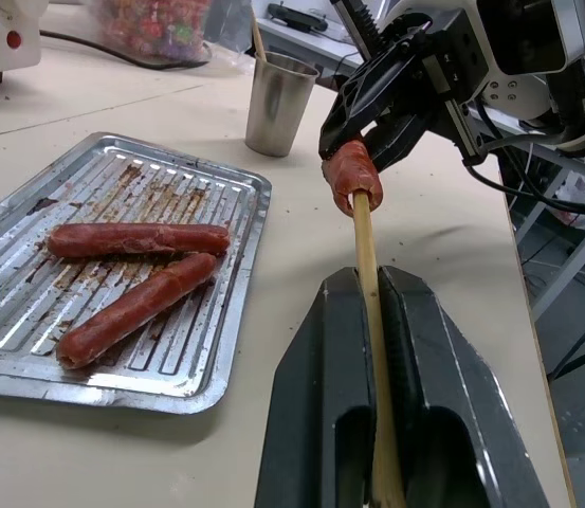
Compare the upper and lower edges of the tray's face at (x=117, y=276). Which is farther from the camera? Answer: Upper
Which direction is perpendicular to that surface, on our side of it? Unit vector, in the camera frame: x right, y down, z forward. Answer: (0.23, -0.79, -0.57)
